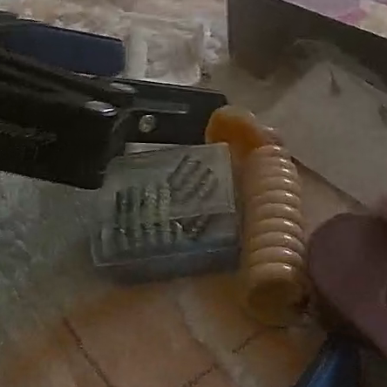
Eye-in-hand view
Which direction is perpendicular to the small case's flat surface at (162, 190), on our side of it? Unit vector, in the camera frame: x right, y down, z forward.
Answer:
(-0.26, -0.66, -0.71)
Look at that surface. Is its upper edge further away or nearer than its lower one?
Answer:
Further away.
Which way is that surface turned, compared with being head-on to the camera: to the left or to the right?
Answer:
To the left.
